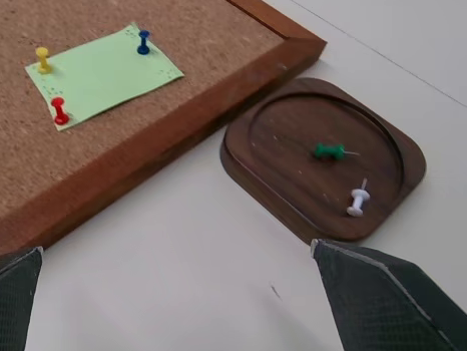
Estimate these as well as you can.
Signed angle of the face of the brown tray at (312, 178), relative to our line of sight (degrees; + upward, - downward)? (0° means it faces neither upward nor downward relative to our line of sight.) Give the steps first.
Normal (right, down, forward): [0.25, -0.57, -0.78]
Result: 38
